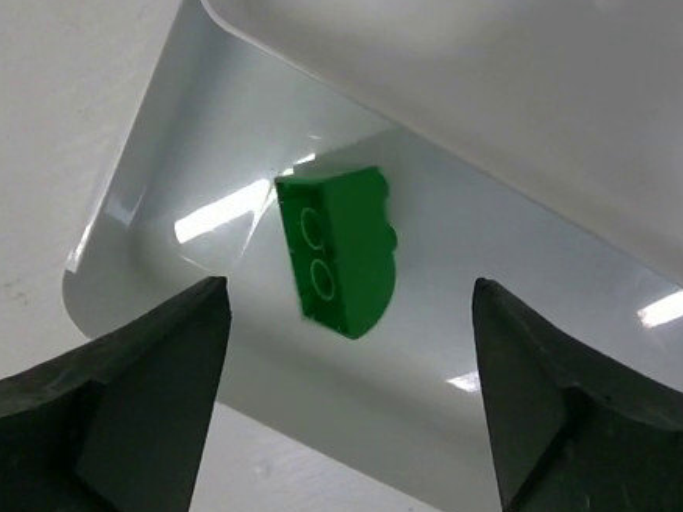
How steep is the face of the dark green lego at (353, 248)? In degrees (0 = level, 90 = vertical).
63°.

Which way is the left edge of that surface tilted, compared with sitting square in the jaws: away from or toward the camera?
Toward the camera.

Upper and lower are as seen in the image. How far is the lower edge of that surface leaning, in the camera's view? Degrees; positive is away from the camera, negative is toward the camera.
-1

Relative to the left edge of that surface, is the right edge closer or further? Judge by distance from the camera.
Further.

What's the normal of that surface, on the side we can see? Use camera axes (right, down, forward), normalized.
x=0.80, y=-0.01, z=-0.60

